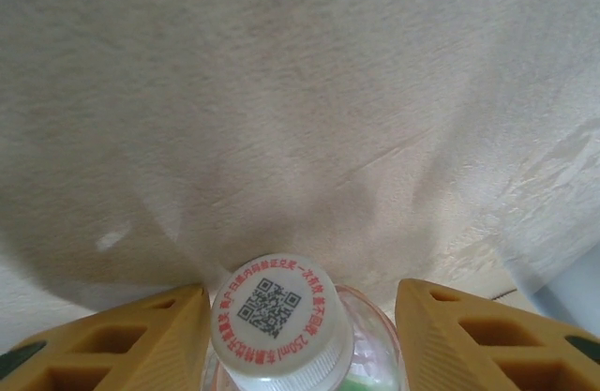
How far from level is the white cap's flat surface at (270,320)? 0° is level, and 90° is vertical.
78 degrees

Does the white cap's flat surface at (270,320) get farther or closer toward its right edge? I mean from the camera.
closer

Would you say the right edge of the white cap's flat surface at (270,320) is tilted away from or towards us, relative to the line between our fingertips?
towards

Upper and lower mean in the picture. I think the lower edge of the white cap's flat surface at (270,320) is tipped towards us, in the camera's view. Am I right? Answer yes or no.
yes

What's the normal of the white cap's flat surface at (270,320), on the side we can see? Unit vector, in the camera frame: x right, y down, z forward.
x=-0.14, y=-0.68, z=-0.72

